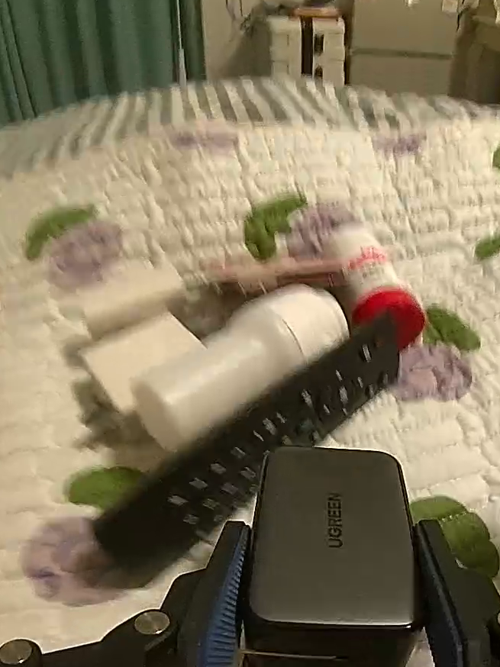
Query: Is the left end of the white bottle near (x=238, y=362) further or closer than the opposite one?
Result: Closer.
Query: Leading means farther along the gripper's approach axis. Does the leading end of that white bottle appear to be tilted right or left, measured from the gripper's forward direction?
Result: Right.
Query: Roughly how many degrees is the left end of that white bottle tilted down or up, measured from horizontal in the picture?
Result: Down by 37°.
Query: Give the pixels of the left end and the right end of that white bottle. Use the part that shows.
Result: (x=147, y=432) and (x=332, y=295)
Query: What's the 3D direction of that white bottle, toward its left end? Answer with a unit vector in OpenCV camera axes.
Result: (-0.72, 0.50, -0.49)
